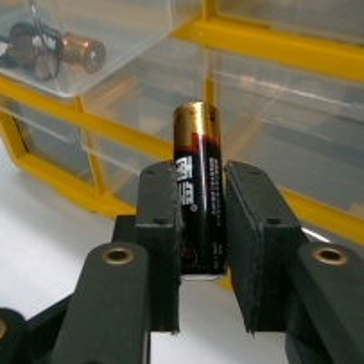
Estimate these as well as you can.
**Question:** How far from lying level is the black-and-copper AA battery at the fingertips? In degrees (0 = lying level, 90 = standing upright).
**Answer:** 29°.

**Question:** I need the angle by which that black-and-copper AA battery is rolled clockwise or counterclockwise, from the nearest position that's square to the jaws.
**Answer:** Counterclockwise by 4°.

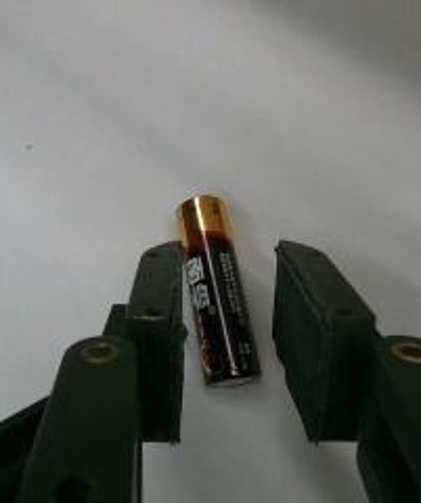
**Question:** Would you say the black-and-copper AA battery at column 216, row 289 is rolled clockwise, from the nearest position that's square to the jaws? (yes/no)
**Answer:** No.

